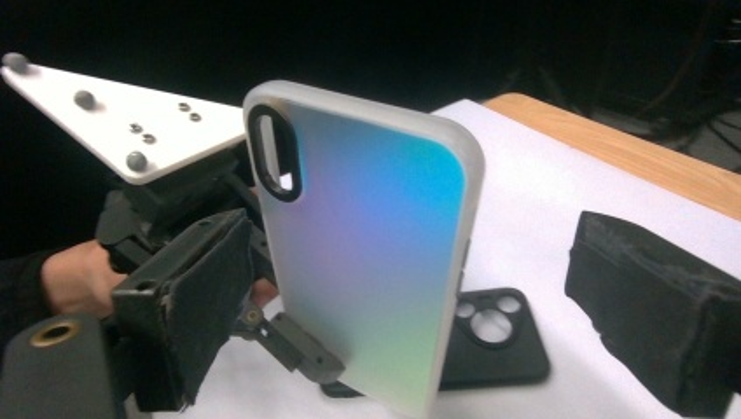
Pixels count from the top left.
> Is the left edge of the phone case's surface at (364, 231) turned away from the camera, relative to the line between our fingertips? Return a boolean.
True
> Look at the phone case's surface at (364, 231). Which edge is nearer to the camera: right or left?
The right edge.
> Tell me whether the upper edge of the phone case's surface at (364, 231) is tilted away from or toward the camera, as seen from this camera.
Toward the camera.
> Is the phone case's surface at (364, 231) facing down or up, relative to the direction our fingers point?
Down.
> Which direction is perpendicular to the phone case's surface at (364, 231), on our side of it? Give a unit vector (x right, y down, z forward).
x=-0.45, y=0.53, z=-0.72
